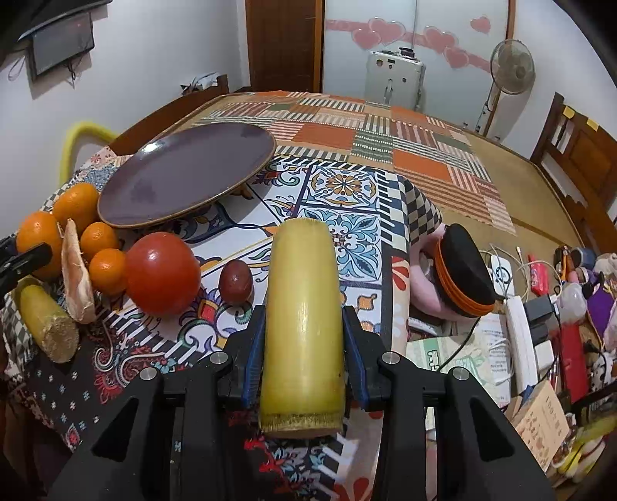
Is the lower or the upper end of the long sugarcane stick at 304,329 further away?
the upper end

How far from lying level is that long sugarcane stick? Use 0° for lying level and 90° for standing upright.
1°

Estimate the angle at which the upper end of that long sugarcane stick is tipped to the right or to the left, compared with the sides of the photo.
1° to the left

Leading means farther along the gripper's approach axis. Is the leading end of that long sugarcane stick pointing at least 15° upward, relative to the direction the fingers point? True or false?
true

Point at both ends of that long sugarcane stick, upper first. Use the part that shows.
303,217 and 306,438

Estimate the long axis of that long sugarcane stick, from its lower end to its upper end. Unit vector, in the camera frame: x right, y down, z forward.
[-0.03, -0.78, 0.63]

